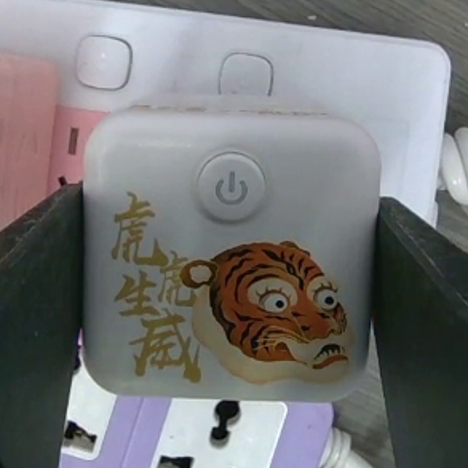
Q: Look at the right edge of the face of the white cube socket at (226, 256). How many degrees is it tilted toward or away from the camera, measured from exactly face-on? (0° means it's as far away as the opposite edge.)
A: Toward the camera by 3°.
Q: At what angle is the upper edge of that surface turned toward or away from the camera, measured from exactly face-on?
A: Toward the camera by 16°.
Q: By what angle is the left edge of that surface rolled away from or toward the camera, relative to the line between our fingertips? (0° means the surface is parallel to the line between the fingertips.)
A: Away from the camera by 2°.
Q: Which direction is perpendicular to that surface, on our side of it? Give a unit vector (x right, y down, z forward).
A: x=-0.04, y=0.25, z=-0.97
